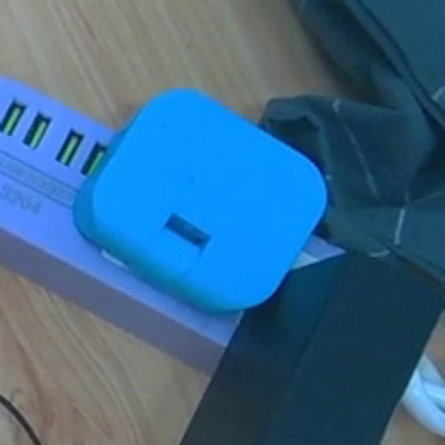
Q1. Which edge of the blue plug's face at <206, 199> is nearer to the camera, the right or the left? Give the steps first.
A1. Normal (right, down, forward): (0.45, -0.21, -0.87)
Result: Left

